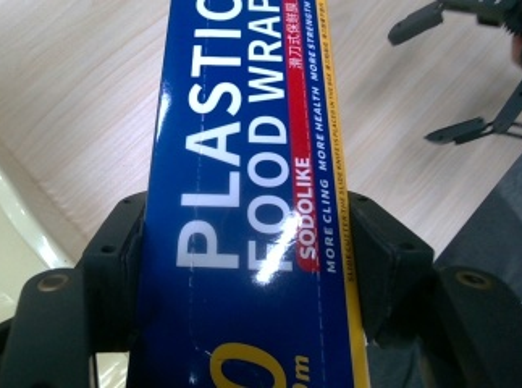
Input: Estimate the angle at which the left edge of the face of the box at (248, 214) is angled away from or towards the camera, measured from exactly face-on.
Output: towards by 5 degrees
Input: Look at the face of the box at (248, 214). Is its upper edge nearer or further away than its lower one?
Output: further away
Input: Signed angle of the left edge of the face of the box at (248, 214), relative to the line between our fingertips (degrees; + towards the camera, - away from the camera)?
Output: -2
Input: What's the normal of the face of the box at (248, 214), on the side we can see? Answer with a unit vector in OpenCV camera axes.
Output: x=0.11, y=-0.37, z=-0.92
